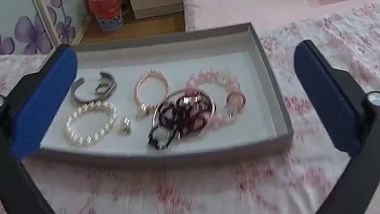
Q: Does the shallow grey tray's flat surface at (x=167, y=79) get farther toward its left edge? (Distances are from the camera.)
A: yes
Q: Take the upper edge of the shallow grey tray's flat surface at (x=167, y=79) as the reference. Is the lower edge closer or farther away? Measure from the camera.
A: closer
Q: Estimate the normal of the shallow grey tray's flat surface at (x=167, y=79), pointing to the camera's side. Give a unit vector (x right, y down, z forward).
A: x=-0.18, y=-0.64, z=-0.74
